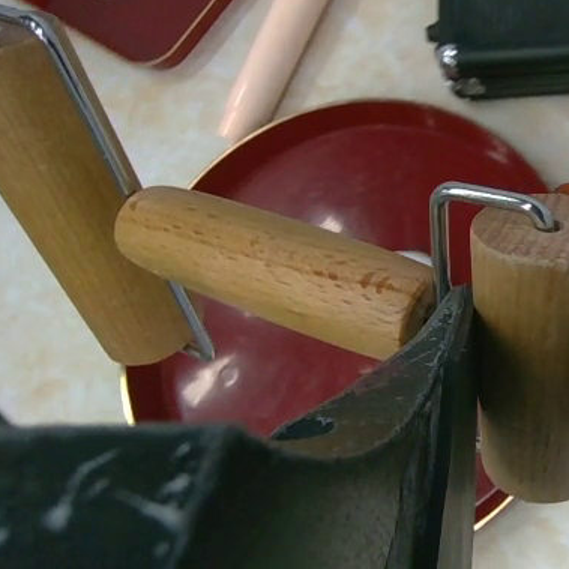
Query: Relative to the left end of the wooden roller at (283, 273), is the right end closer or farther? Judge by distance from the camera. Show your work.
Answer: Ends: right (425, 324); left (119, 213)
Axis, left to right (right, down, forward): [0.73, 0.30, -0.61]
Result: closer
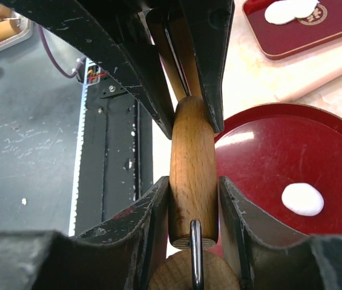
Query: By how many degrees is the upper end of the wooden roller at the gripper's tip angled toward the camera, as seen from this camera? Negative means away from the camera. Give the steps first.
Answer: Ends: upper (193, 96); lower (194, 249)
Axis, lower to upper (right, down, forward): [0.05, -0.79, 0.61]
Result: -35
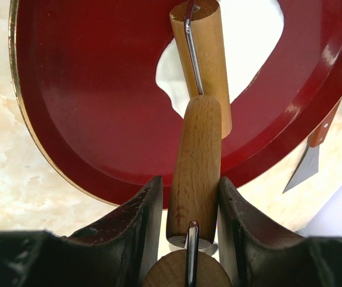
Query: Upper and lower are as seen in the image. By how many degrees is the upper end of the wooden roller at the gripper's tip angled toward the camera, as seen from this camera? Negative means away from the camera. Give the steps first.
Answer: Ends: upper (207, 95); lower (188, 248)
Axis, lower to upper (right, down, forward): [0.17, -0.79, 0.59]
Result: -35
